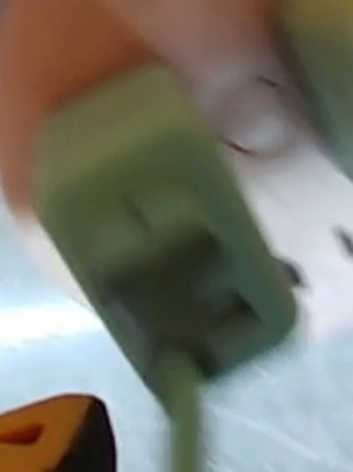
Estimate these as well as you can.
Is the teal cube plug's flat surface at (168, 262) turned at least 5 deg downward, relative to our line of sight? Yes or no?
yes
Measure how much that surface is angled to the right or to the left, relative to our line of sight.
6 deg to the right
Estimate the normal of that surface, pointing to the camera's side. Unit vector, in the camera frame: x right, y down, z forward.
(0.11, 0.21, -0.97)
